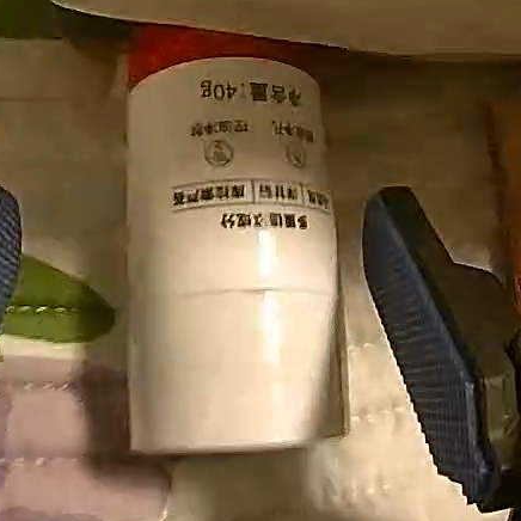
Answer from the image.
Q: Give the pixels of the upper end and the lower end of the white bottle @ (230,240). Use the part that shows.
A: (222,24) and (236,454)
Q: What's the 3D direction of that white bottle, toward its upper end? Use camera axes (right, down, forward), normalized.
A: [-0.05, -0.98, 0.20]
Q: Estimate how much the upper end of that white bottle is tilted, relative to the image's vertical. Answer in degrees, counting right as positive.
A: -2
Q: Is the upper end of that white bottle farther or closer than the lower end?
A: Farther
